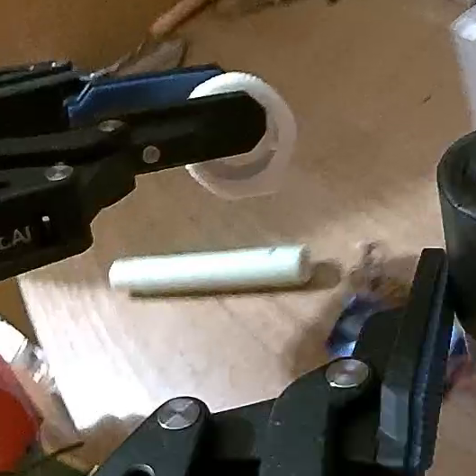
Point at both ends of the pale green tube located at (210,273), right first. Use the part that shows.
(314,265) and (108,278)
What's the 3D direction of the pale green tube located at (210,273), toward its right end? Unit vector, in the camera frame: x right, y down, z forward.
x=0.87, y=-0.10, z=-0.49
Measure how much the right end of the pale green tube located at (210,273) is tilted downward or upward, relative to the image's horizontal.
Up by 4 degrees.
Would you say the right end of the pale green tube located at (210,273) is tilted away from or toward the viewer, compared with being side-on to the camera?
Toward.
